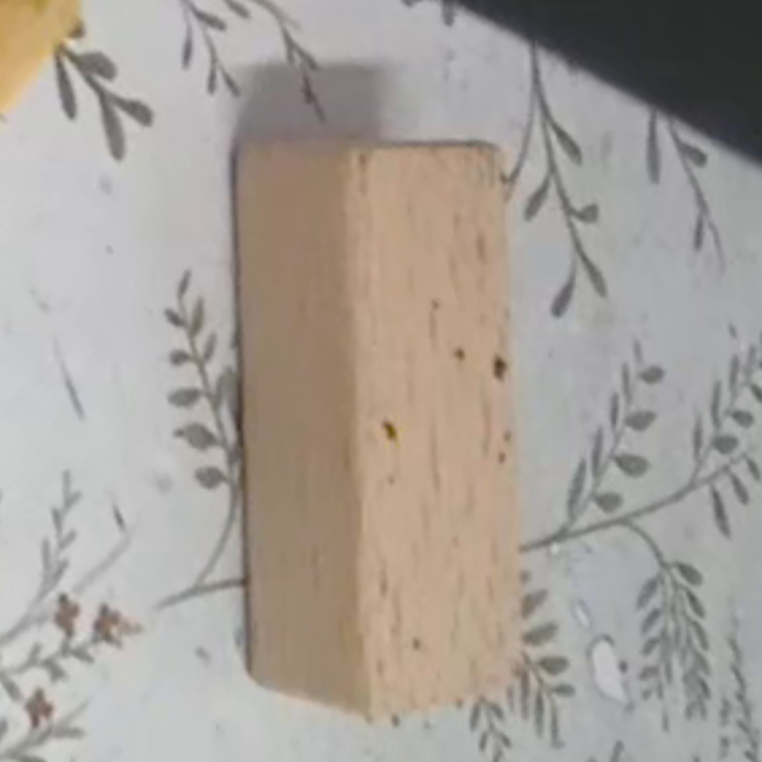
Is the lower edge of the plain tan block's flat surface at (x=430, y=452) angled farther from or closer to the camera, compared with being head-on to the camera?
farther
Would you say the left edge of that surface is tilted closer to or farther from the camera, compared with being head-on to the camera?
closer
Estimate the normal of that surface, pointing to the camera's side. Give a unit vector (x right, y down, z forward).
(0.84, 0.08, -0.54)
